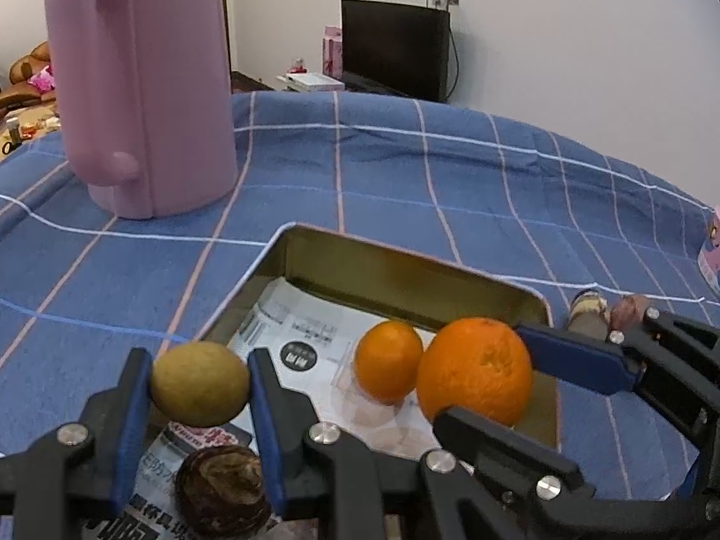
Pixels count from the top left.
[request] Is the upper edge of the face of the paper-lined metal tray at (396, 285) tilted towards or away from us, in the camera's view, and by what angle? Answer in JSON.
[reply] {"direction": "towards", "degrees": 41}
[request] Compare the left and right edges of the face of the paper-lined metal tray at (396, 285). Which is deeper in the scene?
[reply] the left edge
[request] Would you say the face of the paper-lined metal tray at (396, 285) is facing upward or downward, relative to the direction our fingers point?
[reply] down
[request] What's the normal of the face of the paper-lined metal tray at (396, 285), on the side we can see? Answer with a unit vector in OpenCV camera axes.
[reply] x=-0.25, y=0.62, z=-0.74
